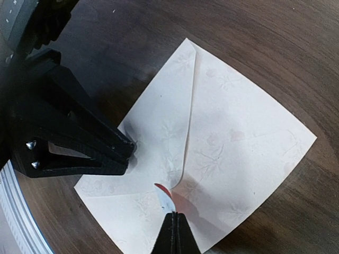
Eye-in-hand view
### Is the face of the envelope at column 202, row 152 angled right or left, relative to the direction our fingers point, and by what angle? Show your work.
Normal (right, down, forward): (-0.36, -0.12, -0.92)
Fingers: (0.02, -0.41, 0.91)
Result: left by 23 degrees

